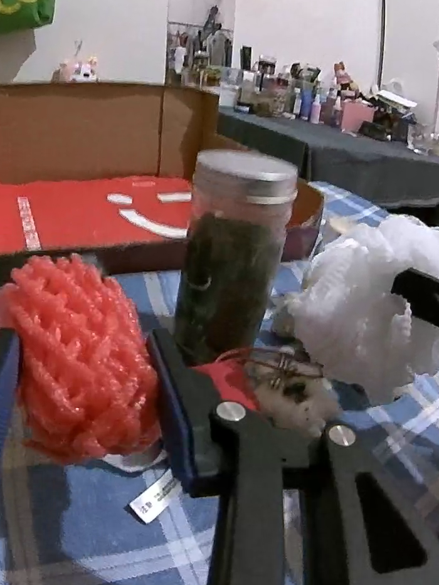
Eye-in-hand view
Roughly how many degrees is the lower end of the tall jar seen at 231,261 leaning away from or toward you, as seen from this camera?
28° away

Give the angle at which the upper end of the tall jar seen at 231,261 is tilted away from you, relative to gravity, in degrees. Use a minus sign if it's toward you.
2

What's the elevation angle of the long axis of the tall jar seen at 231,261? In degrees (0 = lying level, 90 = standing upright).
88°

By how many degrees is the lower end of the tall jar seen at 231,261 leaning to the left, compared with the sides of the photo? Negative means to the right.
13

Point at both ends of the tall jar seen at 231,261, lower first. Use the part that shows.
202,369 and 252,152

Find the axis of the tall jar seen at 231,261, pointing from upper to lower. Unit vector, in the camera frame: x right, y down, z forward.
(-0.21, 0.84, 0.51)

